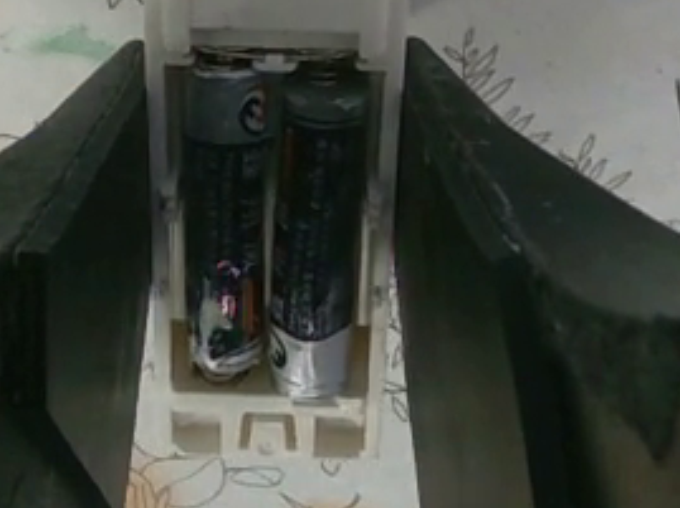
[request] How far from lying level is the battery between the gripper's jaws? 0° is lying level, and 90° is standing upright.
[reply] 11°
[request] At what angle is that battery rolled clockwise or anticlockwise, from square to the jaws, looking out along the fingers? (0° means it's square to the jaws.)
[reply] 3° clockwise
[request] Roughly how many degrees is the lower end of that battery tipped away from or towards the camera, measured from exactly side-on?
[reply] 32° away
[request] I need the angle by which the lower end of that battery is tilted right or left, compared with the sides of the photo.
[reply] 3° left
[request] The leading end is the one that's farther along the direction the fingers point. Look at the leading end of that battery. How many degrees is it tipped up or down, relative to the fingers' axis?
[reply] 56° up
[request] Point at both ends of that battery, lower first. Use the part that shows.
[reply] column 309, row 399 and column 326, row 65
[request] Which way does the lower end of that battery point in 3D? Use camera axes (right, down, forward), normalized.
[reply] x=-0.06, y=0.84, z=0.54
